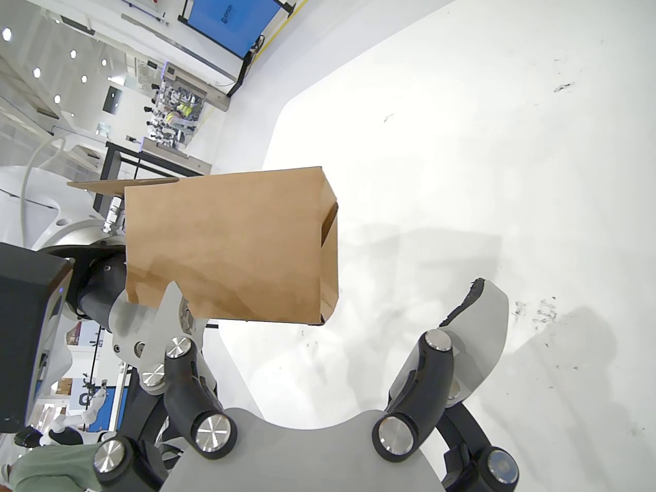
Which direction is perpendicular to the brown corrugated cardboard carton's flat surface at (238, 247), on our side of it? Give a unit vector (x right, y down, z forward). (-0.16, 0.02, -0.99)
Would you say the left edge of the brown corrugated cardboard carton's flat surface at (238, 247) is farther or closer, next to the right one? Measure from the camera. farther
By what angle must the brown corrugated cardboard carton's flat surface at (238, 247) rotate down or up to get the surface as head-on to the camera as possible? turn it 2 deg up
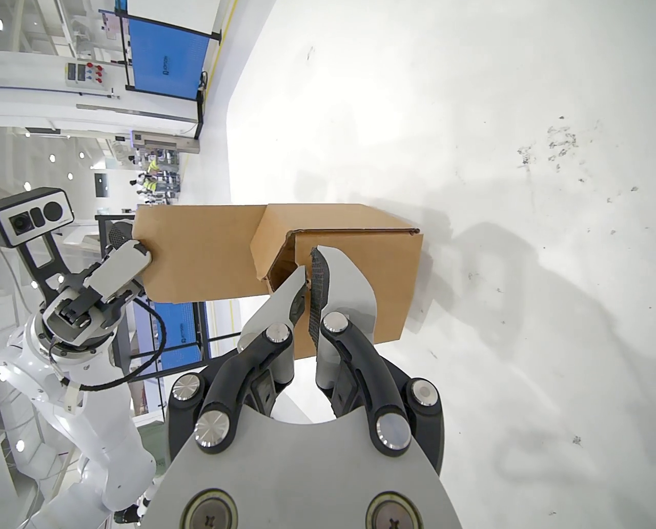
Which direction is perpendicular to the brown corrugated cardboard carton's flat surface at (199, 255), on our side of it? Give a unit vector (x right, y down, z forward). (0.21, 0.36, -0.91)
